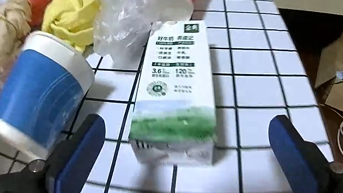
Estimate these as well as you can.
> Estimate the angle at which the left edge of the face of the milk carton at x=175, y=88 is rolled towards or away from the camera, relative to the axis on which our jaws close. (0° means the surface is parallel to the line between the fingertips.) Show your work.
Normal (right, down, forward): x=-0.06, y=-0.64, z=-0.77
Line between the fingertips: x=1.00, y=0.01, z=-0.06
Result: 1 deg away from the camera
